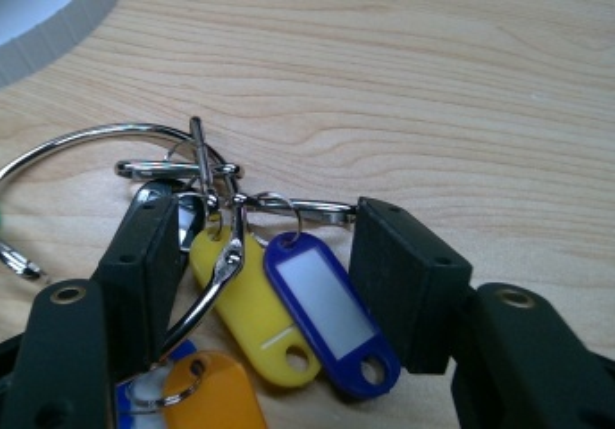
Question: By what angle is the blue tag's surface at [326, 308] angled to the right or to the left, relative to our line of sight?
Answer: To the right by 20 degrees

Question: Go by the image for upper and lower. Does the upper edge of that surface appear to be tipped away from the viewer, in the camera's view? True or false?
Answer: True

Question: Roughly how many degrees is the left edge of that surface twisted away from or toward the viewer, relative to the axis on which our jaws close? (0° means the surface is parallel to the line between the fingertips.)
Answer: Toward the viewer by 7 degrees

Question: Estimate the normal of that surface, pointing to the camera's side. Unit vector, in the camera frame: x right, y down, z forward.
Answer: (0.28, -0.53, -0.80)

